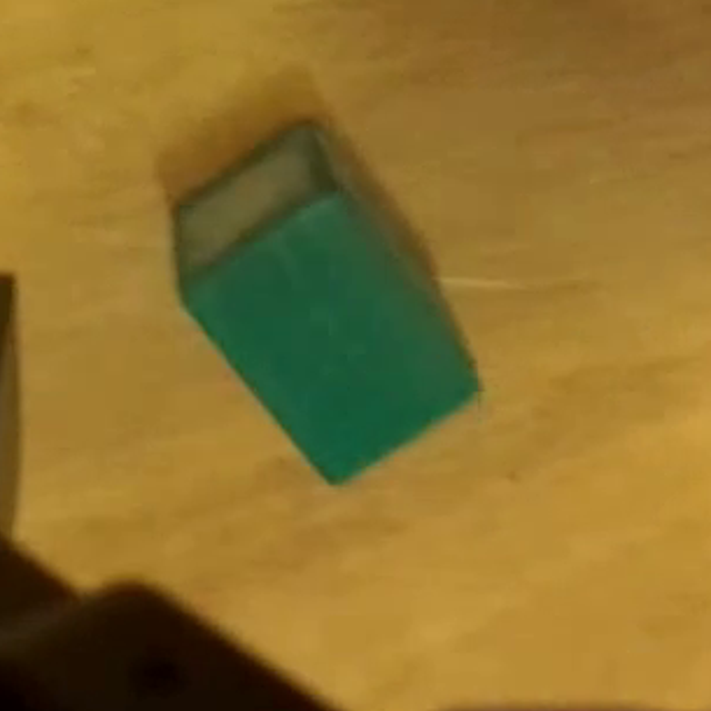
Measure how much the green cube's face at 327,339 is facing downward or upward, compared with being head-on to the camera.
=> Down by 24°
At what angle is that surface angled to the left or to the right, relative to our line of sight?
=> Right by 8°
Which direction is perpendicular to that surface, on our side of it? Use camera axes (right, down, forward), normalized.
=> x=0.15, y=0.41, z=-0.90
